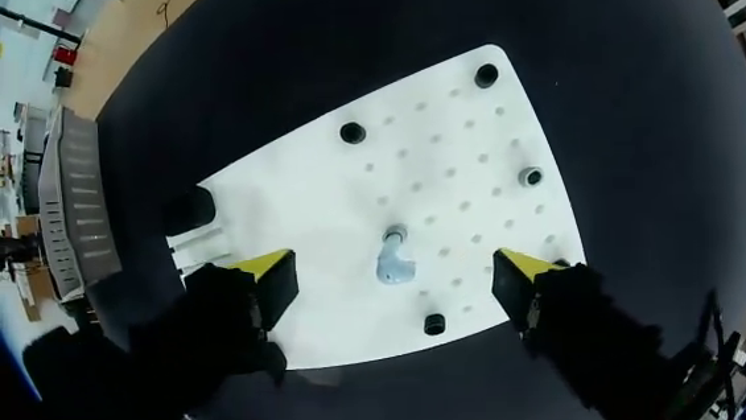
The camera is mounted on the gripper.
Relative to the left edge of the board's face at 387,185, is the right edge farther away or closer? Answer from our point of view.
closer
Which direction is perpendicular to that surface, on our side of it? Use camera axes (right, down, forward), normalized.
[-0.21, 0.13, -0.97]
